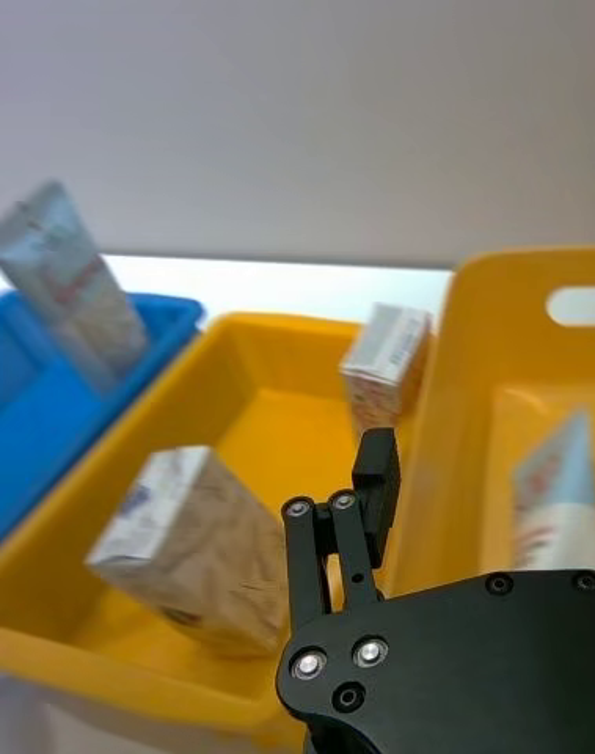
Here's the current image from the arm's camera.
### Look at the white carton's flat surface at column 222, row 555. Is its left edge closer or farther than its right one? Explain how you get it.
Normal (right, down, forward): (0.83, -0.13, -0.55)
Result: closer

